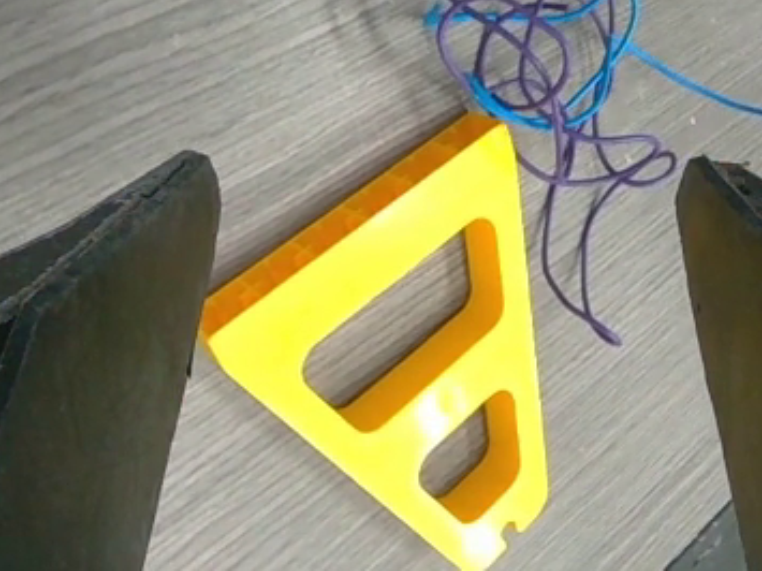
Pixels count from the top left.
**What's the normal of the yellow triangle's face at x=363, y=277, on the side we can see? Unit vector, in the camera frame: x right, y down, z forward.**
[0.55, 0.32, -0.77]

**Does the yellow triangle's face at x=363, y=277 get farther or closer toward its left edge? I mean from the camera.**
Closer

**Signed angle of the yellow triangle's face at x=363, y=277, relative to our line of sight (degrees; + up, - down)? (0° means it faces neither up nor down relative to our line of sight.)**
-22

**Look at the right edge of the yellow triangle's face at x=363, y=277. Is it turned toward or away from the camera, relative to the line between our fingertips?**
Away

